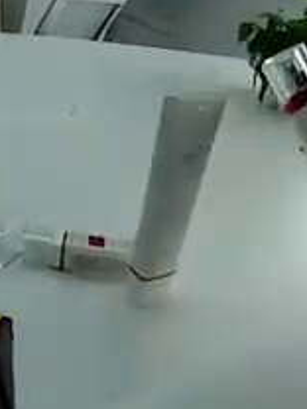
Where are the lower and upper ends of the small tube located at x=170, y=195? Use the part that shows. x=145, y=298 and x=199, y=92
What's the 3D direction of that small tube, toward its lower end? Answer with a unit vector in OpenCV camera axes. (-0.21, 0.86, 0.46)
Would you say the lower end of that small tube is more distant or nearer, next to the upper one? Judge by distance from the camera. more distant
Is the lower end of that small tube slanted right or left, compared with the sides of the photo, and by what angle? 15° left
